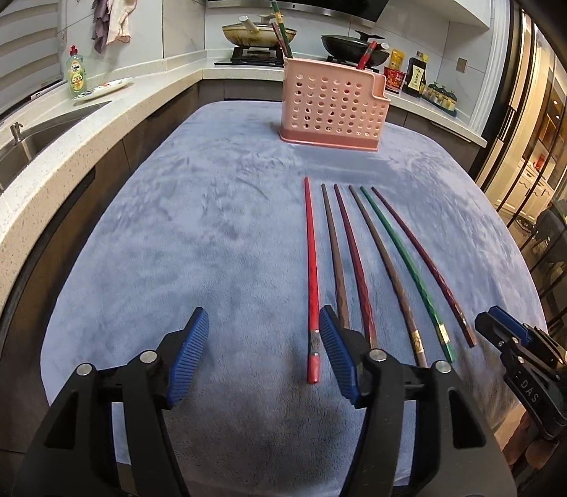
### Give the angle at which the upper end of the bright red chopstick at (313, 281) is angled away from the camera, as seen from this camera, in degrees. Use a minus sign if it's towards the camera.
41

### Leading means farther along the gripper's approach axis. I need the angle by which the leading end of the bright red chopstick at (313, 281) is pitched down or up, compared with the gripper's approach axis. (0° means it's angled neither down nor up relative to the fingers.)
34° up

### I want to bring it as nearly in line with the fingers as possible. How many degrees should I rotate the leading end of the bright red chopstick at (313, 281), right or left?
turn it 7° left

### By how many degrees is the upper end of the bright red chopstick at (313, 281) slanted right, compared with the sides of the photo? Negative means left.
-2

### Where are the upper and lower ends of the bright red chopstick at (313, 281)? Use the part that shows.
(306, 177) and (313, 384)

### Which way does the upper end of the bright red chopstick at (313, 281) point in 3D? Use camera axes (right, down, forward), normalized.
x=0.04, y=-0.76, z=0.65

